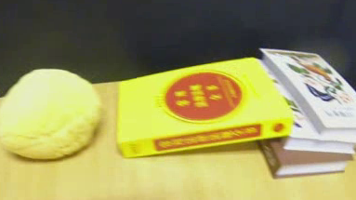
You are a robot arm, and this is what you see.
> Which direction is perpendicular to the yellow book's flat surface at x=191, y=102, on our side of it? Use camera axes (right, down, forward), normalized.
x=-0.20, y=-0.78, z=-0.60
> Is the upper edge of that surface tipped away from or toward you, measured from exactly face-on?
away
